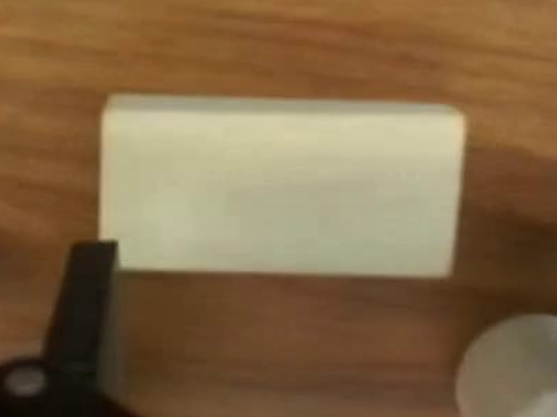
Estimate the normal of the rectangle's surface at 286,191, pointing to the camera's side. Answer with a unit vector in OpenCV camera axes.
[0.01, 0.29, -0.96]
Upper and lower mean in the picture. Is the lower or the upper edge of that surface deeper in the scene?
the lower edge
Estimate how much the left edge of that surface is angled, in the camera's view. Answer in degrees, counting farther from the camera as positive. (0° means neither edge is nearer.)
-1
